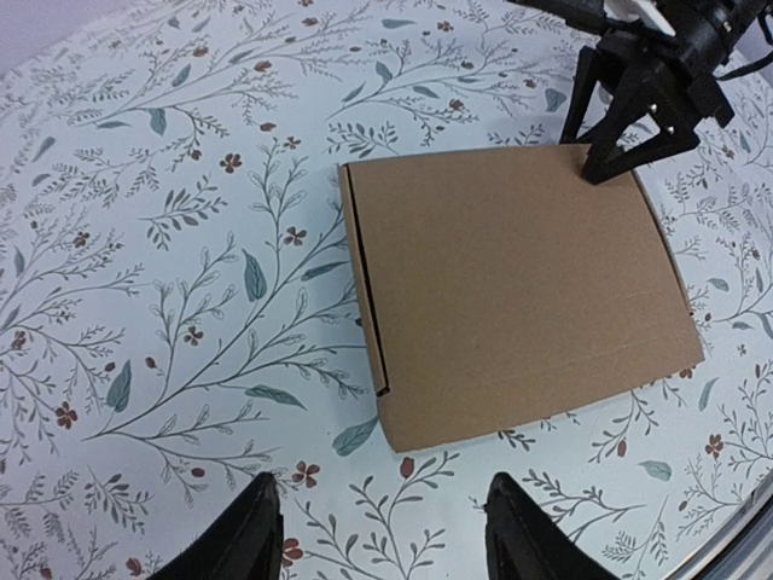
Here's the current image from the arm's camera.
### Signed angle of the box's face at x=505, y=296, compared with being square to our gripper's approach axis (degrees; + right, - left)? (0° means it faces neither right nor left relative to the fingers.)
2

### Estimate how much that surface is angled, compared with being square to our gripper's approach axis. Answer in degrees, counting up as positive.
45

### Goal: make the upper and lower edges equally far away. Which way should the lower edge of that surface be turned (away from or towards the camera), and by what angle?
turn it away from the camera by 20°

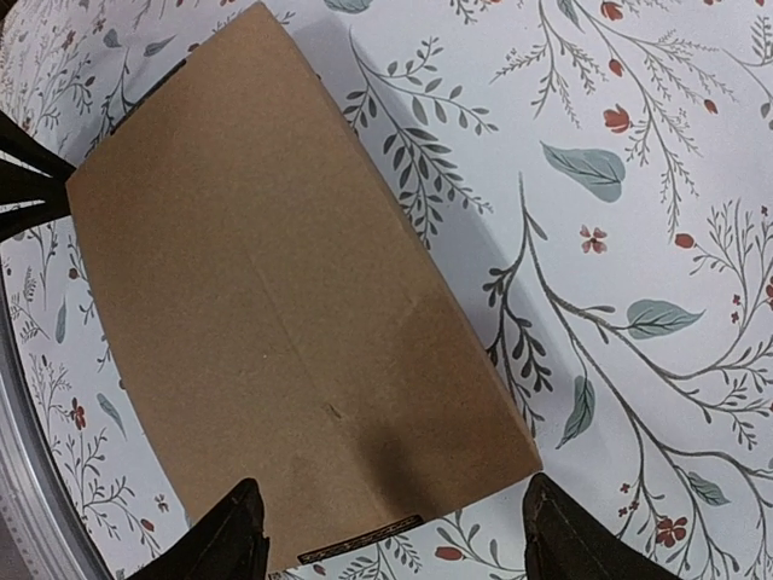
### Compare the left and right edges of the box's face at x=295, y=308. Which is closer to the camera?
right

